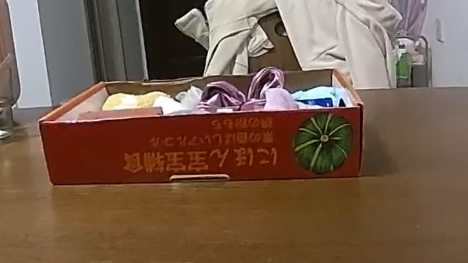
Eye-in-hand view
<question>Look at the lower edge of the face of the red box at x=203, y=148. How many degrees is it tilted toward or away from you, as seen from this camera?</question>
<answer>Away by 21°</answer>
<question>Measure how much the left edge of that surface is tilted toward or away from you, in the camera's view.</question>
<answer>Away by 7°</answer>
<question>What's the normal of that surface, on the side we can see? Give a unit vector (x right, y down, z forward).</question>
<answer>(-0.06, 0.32, -0.95)</answer>
